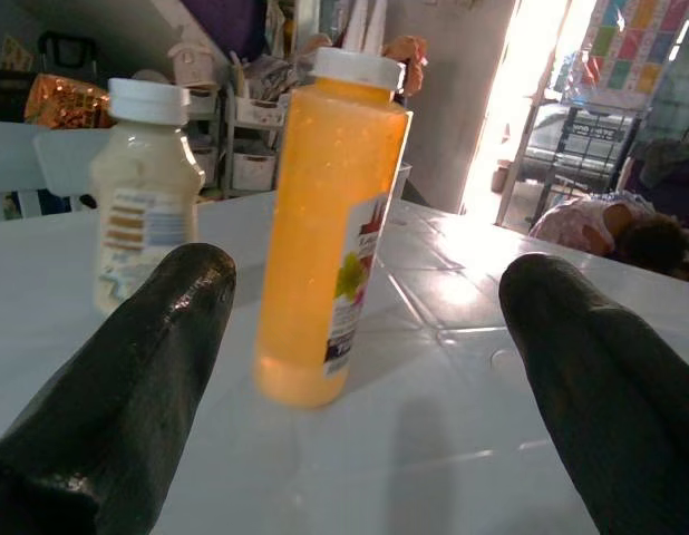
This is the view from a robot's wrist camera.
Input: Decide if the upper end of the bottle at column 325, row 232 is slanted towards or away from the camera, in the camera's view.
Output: Towards.
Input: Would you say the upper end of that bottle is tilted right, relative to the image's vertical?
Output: Yes.
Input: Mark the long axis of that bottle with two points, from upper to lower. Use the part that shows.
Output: column 364, row 52 and column 288, row 405
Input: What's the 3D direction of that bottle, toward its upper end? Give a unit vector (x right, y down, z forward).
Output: (0.21, -0.92, -0.33)
